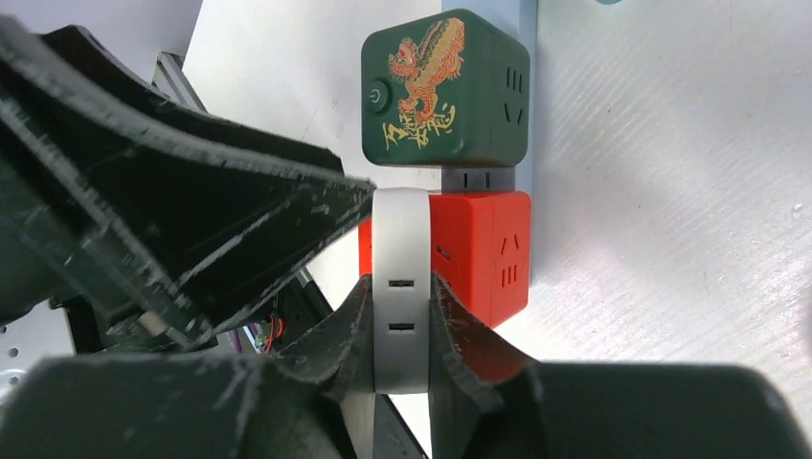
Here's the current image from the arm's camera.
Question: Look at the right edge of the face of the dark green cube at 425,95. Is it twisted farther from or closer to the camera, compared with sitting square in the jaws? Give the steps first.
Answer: Normal (right, down, forward): x=-0.60, y=0.10, z=-0.79
Line between the fingertips: x=1.00, y=0.00, z=0.01
Result: Closer to the camera.

